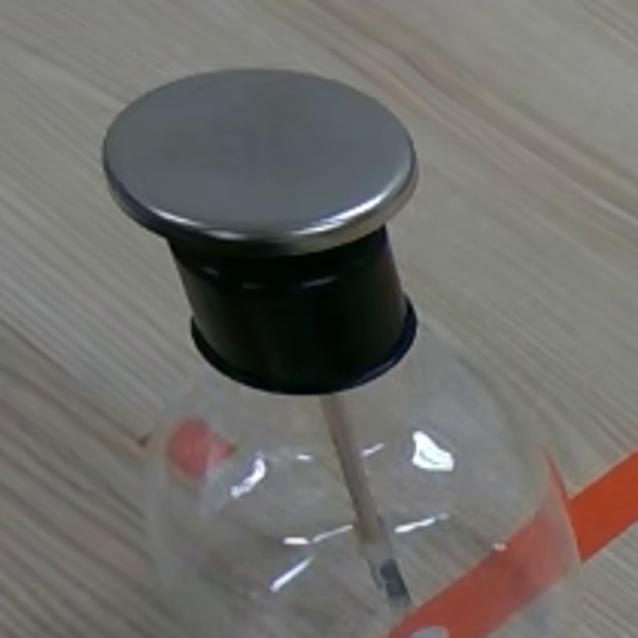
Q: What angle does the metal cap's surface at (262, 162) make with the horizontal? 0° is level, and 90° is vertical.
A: 2°
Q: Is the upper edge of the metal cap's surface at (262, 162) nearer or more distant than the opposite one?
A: More distant
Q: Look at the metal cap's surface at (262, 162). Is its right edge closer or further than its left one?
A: Closer
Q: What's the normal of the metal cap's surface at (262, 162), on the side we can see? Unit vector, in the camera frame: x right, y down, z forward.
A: (-0.20, -0.74, -0.64)
